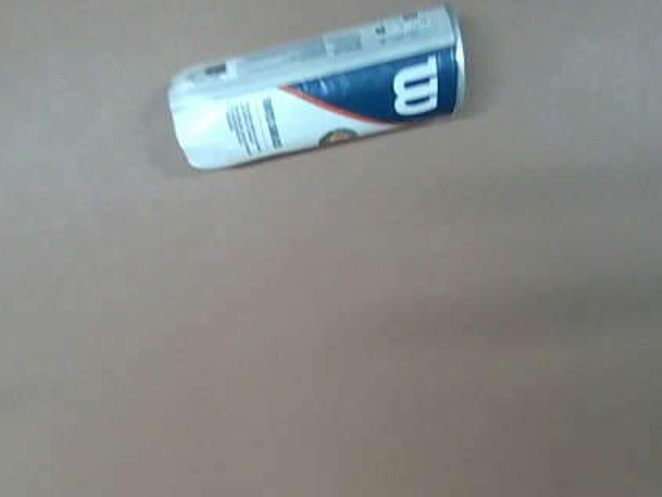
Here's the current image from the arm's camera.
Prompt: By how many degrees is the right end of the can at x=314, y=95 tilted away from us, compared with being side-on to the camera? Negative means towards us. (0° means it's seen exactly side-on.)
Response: 0

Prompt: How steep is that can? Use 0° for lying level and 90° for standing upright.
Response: 0°

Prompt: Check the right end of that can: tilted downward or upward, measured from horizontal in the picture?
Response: upward

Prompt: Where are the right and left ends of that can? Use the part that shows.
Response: x=463, y=57 and x=175, y=131

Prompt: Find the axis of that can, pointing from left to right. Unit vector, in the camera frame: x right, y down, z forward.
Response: (0.98, -0.21, -0.02)

